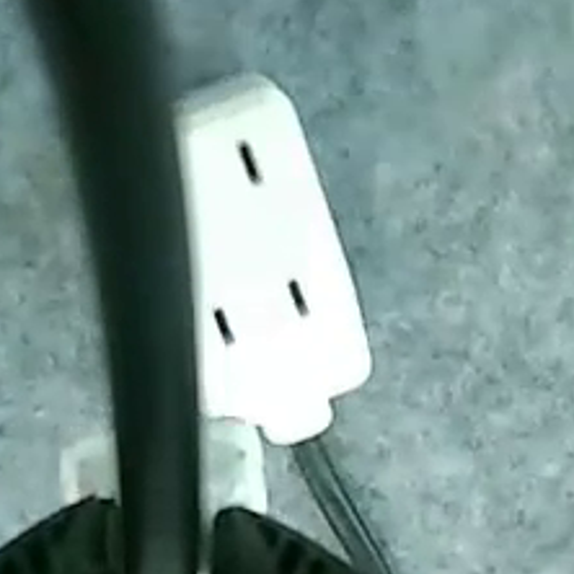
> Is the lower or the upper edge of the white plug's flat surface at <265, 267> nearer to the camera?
The upper edge
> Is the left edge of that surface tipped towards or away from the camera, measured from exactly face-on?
Towards the camera
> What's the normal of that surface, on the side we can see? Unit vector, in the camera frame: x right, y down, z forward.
(0.26, 0.28, -0.92)
